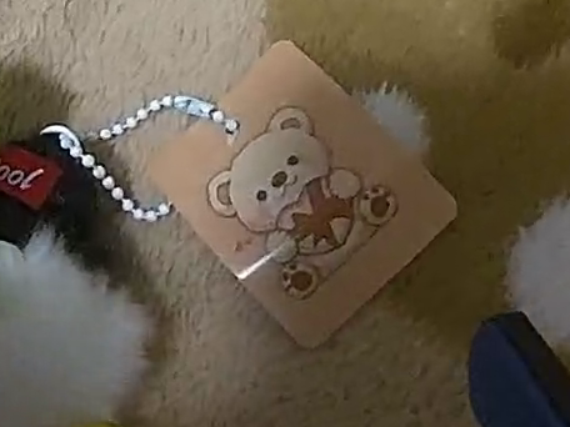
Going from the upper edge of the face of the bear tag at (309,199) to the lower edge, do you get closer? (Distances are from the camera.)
Yes.
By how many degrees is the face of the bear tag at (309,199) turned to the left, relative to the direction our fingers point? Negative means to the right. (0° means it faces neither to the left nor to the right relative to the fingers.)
20
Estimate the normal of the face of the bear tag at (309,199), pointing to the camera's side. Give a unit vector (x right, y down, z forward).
x=-0.17, y=-0.21, z=-0.96
